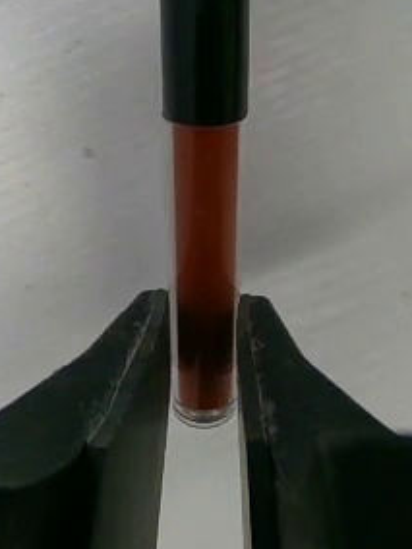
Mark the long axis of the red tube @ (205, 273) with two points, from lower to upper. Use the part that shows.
(203, 426) and (207, 124)
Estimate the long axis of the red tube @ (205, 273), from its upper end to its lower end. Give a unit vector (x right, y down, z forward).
(-0.01, 0.80, 0.59)
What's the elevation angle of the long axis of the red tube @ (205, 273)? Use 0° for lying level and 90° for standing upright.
7°
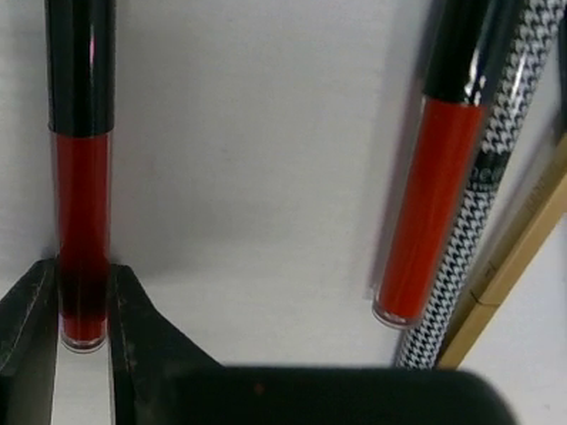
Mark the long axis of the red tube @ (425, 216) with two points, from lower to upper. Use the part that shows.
(392, 325) and (459, 102)
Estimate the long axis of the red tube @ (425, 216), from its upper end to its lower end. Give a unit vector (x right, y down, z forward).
(-0.10, 0.82, 0.57)
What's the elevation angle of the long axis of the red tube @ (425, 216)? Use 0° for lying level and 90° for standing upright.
0°
